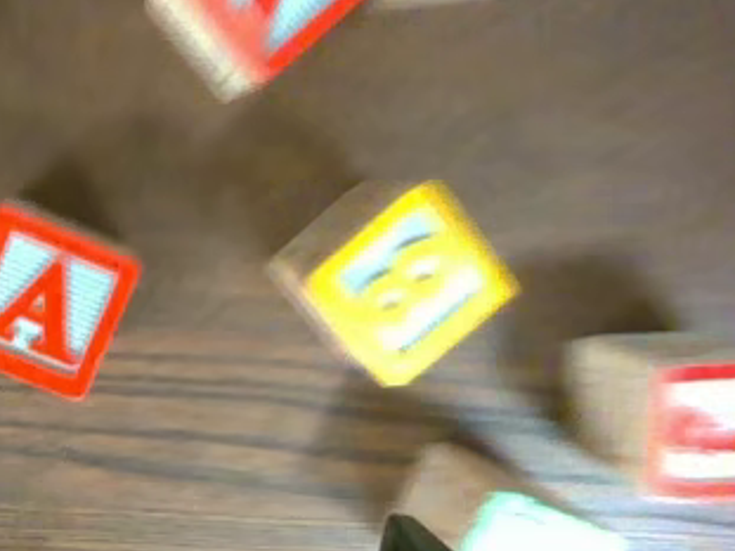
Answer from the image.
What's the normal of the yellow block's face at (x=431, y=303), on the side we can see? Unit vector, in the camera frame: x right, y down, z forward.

(0.36, 0.16, -0.92)

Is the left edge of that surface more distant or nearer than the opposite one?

Nearer

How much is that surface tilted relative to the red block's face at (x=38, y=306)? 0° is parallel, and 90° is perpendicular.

2 degrees

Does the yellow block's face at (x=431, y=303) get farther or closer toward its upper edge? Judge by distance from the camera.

Closer

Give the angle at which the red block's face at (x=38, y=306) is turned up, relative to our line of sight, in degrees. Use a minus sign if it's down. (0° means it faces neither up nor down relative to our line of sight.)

-10

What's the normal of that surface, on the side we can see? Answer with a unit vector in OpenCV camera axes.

(0.36, 0.13, -0.93)

